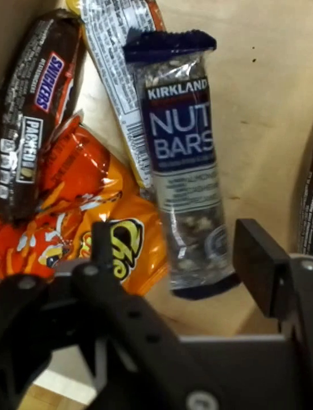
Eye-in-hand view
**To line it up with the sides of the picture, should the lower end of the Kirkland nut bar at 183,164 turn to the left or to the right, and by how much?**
turn it left by 9°

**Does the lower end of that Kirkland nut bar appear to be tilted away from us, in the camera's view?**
yes

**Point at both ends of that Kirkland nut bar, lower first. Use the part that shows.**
204,299 and 162,24

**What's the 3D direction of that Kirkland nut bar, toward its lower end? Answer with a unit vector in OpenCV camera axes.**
[0.16, 0.95, 0.28]

